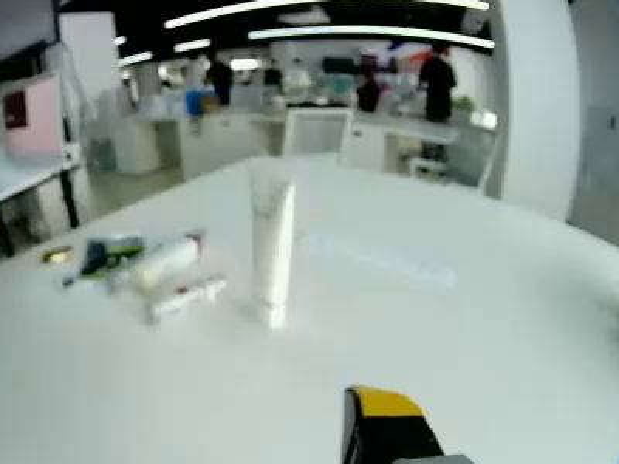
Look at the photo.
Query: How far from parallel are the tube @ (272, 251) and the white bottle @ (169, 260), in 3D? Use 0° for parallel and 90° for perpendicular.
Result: 89°.
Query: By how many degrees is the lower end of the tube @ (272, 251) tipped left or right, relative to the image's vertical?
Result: Left by 1°.
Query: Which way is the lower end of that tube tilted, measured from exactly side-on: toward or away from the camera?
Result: Away from the camera.
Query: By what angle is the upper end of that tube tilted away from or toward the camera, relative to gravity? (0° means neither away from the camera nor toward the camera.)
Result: Away from the camera by 3°.
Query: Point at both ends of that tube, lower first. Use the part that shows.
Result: (269, 328) and (271, 173)
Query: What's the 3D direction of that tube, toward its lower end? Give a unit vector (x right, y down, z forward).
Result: x=-0.05, y=0.92, z=0.38
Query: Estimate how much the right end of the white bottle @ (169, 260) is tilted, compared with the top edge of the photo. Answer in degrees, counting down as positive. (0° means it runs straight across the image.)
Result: -30
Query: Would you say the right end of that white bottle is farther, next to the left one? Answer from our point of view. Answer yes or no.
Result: Yes.
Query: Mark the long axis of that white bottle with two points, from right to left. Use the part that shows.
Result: (207, 238) and (132, 281)
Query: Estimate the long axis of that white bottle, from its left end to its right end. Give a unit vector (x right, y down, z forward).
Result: x=0.38, y=-0.35, z=0.86
